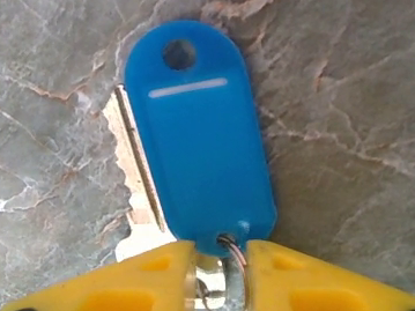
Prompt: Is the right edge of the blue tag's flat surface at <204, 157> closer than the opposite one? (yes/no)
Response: yes

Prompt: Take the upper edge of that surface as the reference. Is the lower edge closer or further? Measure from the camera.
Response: further

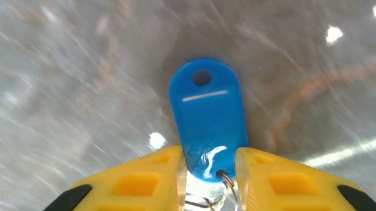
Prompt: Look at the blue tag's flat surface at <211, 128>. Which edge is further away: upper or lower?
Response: the lower edge

